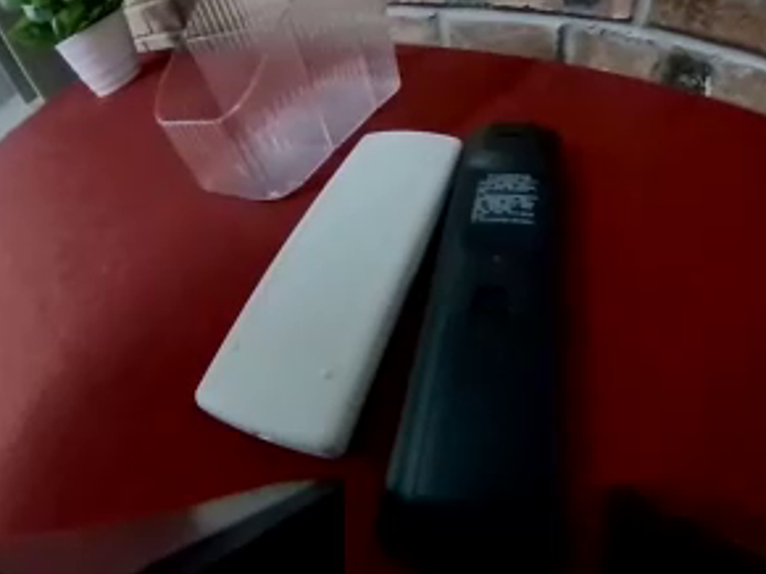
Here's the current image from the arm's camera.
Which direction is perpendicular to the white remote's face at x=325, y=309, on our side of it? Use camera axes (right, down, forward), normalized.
[-0.24, -0.57, -0.79]

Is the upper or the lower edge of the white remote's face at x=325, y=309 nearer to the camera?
the lower edge

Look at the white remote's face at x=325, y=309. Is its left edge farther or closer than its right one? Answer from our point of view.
farther

